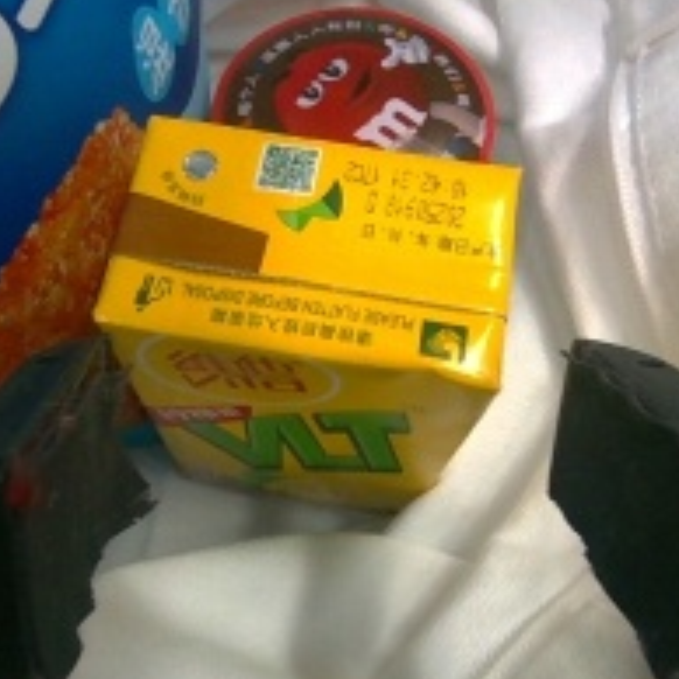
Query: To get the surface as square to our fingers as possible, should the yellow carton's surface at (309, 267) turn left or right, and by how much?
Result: Turn it 4° right
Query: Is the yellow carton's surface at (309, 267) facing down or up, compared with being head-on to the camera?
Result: Up
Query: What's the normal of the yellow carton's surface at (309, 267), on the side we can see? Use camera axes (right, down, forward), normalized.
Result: x=0.03, y=-0.38, z=-0.92
